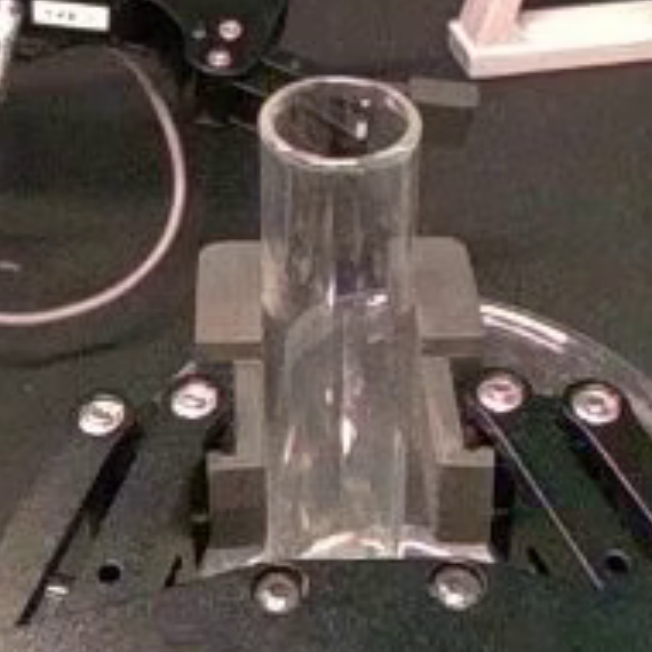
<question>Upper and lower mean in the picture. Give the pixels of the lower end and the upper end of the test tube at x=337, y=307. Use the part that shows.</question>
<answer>x=347, y=559 and x=328, y=80</answer>
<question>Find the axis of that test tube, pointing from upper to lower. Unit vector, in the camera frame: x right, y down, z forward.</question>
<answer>x=0.03, y=0.89, z=0.46</answer>
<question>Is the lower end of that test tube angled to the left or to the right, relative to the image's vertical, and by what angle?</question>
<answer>2 deg right</answer>
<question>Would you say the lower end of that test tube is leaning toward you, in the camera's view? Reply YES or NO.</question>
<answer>NO</answer>
